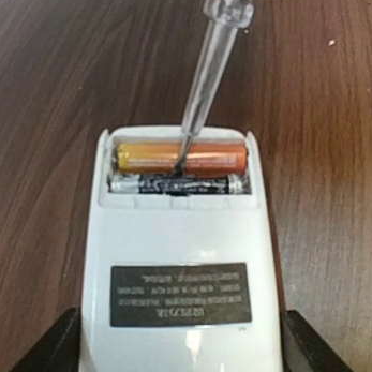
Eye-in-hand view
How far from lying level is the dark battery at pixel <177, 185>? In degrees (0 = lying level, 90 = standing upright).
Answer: 19°.
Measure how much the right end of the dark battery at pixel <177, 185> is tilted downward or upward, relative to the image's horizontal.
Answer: 2° down.
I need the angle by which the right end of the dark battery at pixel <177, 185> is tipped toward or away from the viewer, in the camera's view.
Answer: 4° toward.
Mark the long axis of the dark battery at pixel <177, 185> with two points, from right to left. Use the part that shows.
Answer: <245, 187> and <109, 183>
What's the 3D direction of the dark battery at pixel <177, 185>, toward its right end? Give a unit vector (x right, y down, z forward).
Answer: x=1.00, y=0.03, z=-0.04
